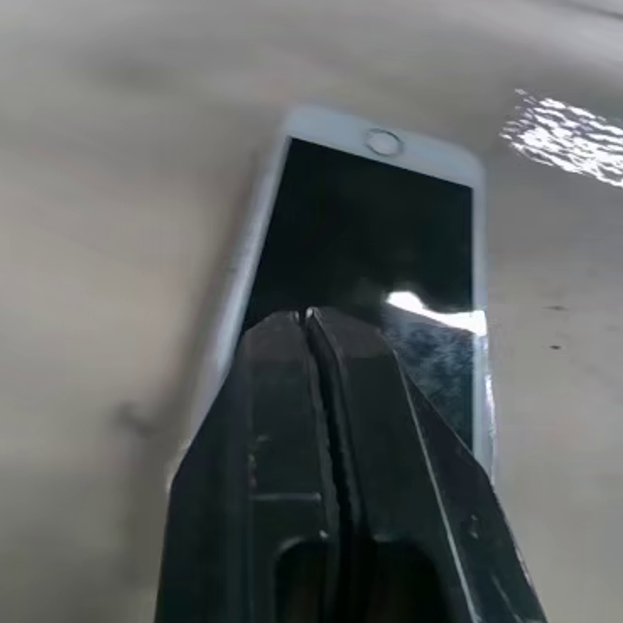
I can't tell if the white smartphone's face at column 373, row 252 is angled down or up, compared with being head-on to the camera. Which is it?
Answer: up
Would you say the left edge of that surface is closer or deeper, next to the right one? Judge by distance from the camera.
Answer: closer
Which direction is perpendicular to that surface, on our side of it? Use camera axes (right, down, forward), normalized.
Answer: [0.22, -0.59, -0.77]
